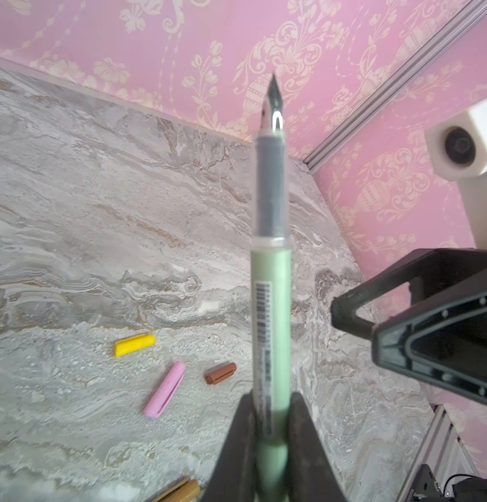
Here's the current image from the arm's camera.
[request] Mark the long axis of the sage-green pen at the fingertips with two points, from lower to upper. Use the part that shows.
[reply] (x=274, y=501) and (x=270, y=75)
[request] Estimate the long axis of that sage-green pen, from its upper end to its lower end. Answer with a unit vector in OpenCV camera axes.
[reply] x=0.02, y=0.99, z=0.11
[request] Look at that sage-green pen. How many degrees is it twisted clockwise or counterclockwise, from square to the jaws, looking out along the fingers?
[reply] 0°
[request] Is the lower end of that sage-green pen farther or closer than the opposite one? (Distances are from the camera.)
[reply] farther
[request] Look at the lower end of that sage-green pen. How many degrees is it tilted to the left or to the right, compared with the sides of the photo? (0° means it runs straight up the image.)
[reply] 1° right
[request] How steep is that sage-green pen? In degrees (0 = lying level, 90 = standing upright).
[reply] 33°
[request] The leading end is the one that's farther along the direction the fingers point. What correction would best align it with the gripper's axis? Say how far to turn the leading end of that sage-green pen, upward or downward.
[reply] turn it 69° down
